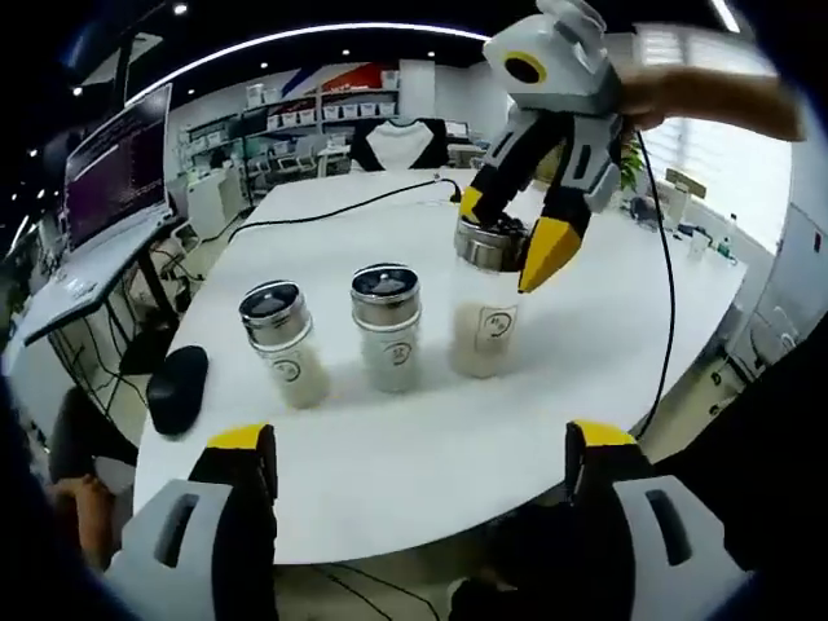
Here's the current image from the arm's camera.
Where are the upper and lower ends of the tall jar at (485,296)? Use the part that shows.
(490,214) and (476,377)
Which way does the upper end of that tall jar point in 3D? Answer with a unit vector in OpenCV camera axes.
(-0.07, -0.81, -0.58)
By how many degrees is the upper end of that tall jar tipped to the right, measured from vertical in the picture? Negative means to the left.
5
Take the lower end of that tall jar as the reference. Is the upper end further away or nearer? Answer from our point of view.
Nearer.
